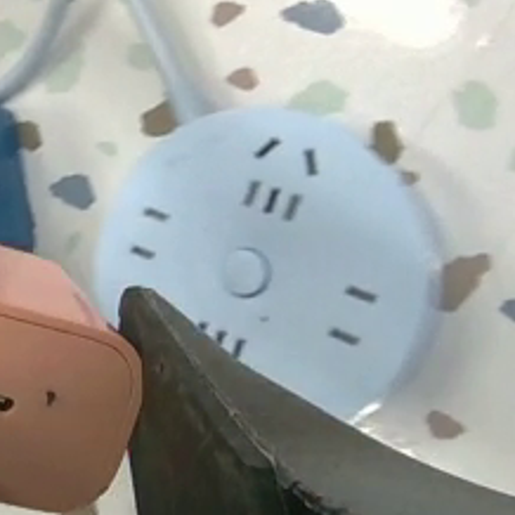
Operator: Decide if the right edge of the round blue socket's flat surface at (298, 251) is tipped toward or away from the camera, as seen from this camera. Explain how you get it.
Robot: Normal (right, down, forward): (-0.30, -0.06, -0.95)
Result: toward
